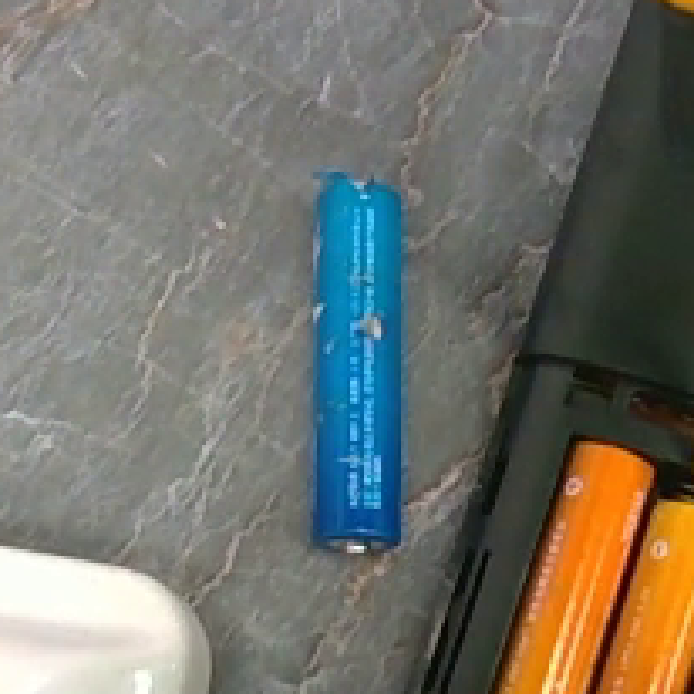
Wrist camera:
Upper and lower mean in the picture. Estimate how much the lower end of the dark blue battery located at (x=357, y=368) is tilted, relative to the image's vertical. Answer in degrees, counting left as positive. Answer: 0
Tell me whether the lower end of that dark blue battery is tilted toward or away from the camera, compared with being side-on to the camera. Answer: Toward.
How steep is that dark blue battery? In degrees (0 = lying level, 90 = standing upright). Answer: 0 deg.
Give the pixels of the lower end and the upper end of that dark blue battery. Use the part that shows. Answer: (x=357, y=550) and (x=356, y=175)
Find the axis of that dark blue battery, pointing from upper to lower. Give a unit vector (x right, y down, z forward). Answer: [-0.01, 0.94, -0.35]
